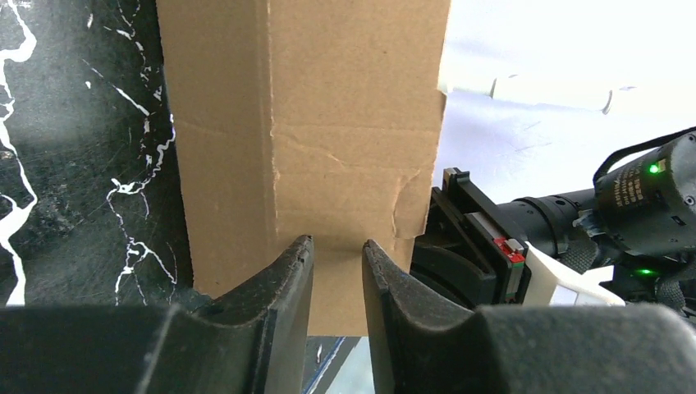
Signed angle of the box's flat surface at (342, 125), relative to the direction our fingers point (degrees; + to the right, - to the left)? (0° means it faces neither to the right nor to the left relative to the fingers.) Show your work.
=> Normal (right, down, forward): [-0.01, 0.39, -0.92]
Fingers: [-0.01, -0.76, 0.65]
Result: -2
